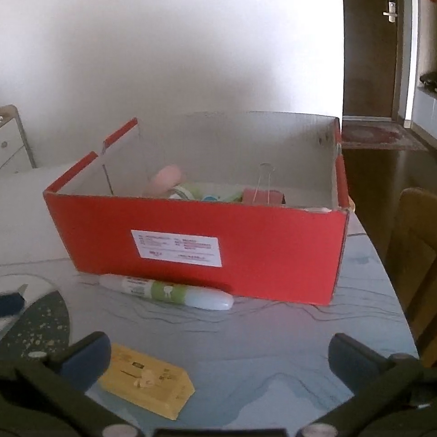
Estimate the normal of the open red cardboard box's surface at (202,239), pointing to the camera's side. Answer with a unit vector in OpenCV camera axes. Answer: x=-0.26, y=0.63, z=-0.73
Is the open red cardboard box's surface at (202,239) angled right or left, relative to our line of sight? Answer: Left.
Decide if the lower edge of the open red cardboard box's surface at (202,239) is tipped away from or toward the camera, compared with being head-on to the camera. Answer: Away.
